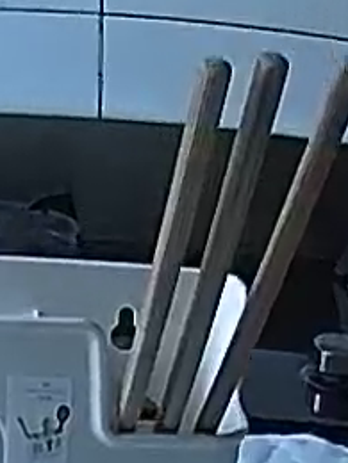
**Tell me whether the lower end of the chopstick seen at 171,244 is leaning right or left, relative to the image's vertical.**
Left.

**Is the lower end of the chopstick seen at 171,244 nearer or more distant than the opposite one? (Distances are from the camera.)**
More distant.

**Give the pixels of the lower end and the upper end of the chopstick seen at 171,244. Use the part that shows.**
120,431 and 217,57

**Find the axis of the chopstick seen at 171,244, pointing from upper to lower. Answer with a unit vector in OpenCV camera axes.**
[-0.20, 0.74, 0.64]

